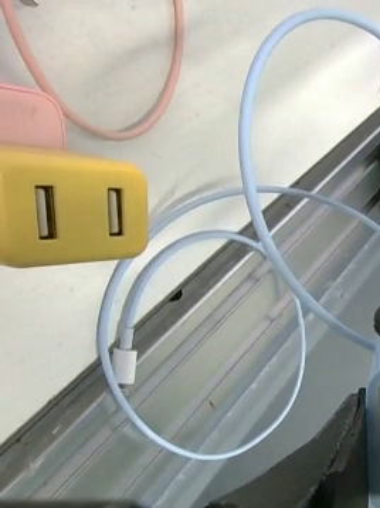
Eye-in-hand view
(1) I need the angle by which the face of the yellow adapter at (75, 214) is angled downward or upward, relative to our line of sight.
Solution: down by 7°
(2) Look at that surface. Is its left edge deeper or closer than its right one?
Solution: closer
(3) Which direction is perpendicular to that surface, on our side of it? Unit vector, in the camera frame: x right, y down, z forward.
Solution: x=0.68, y=0.14, z=-0.72
